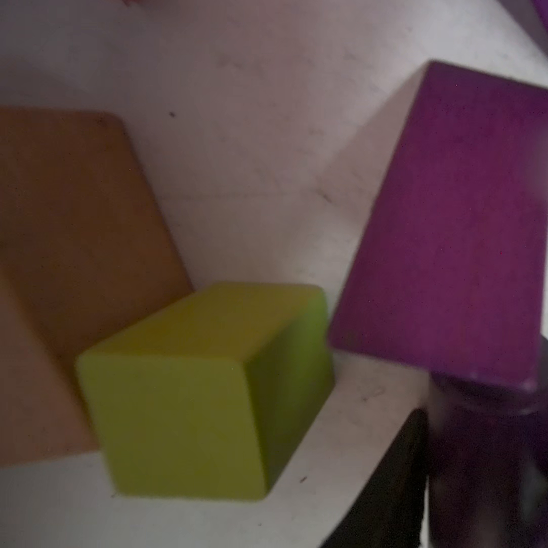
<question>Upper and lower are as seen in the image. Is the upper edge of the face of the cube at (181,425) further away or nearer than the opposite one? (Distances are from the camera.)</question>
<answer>Nearer.</answer>
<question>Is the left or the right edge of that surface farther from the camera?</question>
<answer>Left.</answer>
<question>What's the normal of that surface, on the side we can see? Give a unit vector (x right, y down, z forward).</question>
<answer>x=-0.48, y=0.37, z=-0.80</answer>
